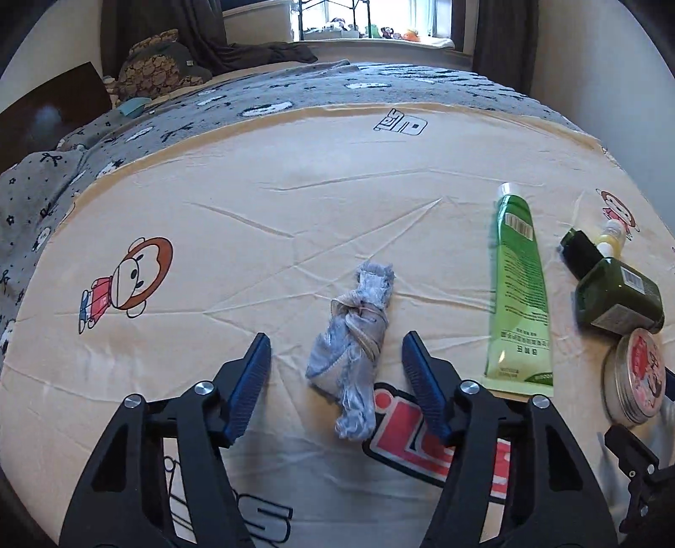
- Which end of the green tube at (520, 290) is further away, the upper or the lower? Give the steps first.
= Ends: lower (516, 397); upper (504, 183)
Axis, upper to lower (right, down, forward): x=-0.32, y=0.81, z=-0.50
Result: upper
